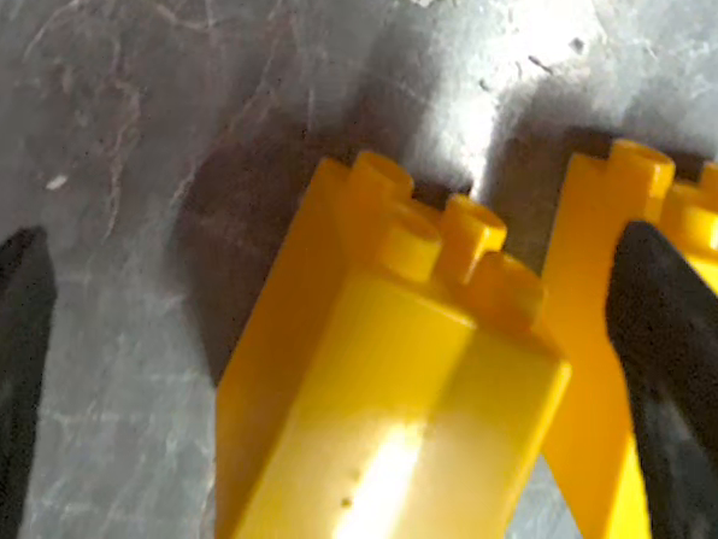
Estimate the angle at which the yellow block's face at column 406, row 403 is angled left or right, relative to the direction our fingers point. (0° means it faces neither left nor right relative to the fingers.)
6° right
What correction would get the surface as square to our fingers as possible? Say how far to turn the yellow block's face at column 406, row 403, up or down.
turn it 25° down
